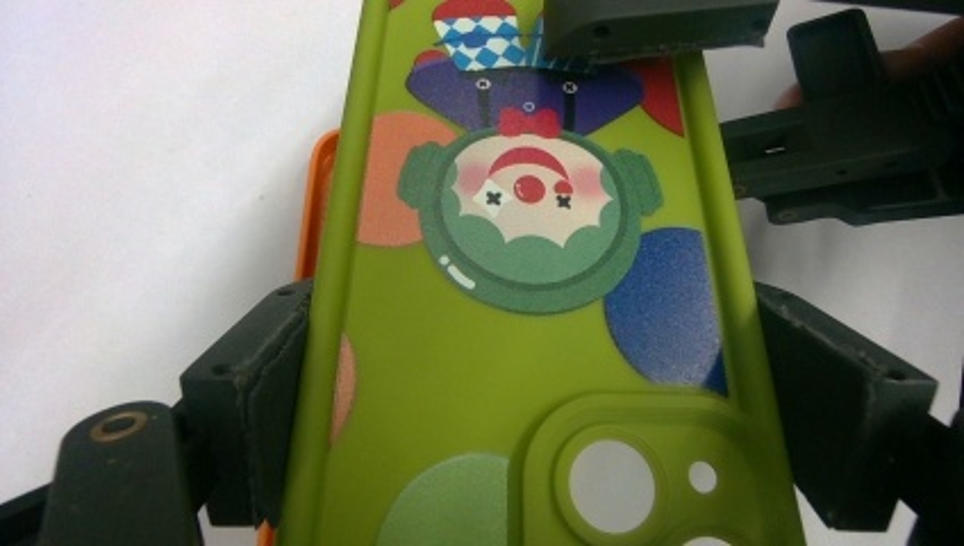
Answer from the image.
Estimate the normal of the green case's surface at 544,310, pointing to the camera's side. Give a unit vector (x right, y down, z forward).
[0.02, -0.35, -0.94]
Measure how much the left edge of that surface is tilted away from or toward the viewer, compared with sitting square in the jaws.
1° toward the viewer.
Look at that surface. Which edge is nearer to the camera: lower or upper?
The lower edge.
